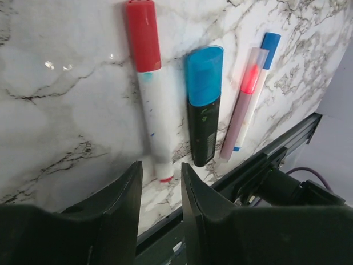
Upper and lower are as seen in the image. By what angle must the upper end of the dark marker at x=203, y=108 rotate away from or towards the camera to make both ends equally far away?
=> Turn it 40° away from the camera.
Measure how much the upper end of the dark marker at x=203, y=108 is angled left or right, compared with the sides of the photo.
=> 2° right.
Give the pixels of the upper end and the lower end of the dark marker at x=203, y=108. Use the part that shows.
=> x=205, y=46 and x=201, y=167
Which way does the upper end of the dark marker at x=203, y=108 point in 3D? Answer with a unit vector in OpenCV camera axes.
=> (-0.06, -0.73, -0.68)
